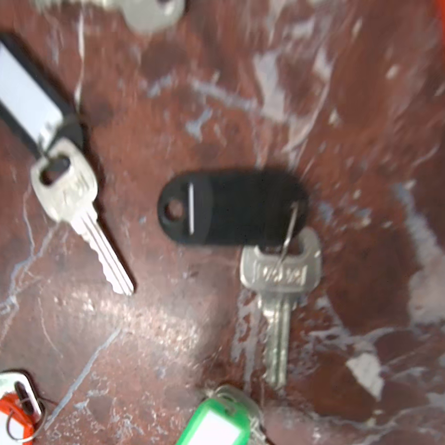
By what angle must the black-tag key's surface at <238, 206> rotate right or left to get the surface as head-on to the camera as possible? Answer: Turn it right by 11 degrees
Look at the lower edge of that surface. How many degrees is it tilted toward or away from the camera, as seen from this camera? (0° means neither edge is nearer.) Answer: 0 degrees
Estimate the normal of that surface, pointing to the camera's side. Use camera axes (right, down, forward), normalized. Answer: [-0.23, 0.04, -0.97]
